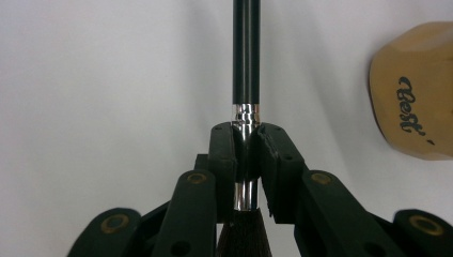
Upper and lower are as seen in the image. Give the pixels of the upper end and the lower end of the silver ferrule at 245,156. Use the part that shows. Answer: 243,104 and 247,210
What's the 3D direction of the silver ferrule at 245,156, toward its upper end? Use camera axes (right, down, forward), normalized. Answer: (-0.05, -1.00, -0.07)
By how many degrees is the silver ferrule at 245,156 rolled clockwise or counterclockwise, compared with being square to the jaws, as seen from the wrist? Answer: Counterclockwise by 3°.
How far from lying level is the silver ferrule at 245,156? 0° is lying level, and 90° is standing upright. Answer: 0°.
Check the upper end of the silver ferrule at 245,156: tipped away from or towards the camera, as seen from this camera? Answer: Towards.
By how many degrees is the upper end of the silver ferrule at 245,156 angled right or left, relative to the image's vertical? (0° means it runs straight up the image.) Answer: Left by 2°.
